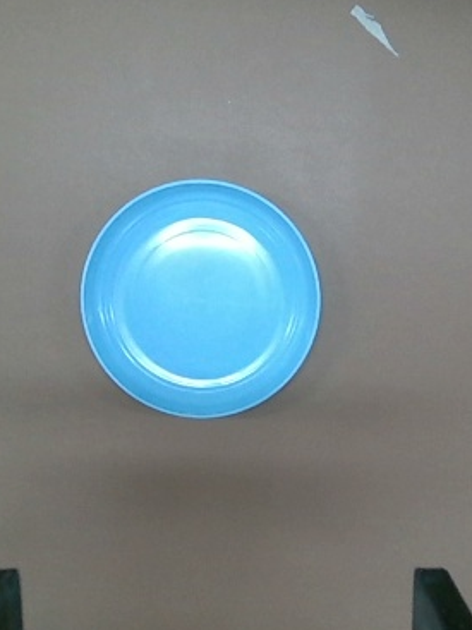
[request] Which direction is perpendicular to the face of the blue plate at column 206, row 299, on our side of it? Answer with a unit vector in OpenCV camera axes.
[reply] [0.02, 0.08, -1.00]
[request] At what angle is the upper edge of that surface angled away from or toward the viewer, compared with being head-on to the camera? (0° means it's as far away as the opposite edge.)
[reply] 3 deg toward
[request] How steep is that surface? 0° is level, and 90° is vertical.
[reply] 1 deg
